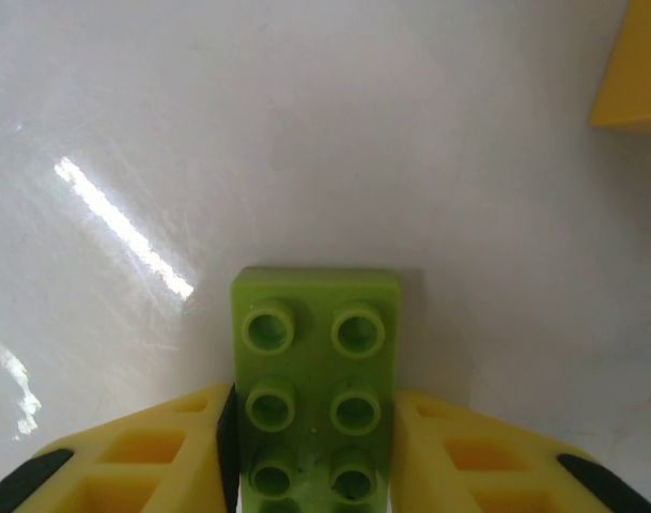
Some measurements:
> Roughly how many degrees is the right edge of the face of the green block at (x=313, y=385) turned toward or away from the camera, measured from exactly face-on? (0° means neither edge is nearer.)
1° toward the camera
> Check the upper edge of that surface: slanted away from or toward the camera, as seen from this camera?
toward the camera
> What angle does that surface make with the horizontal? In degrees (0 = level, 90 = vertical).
3°
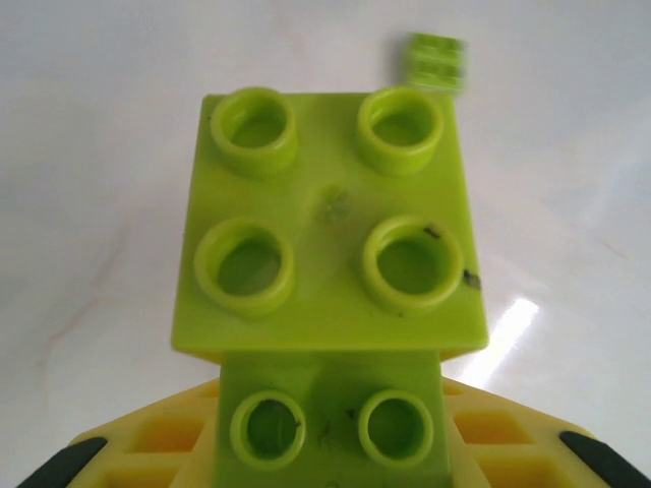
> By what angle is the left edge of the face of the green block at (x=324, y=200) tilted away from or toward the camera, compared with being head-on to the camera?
0°
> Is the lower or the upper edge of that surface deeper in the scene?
the upper edge
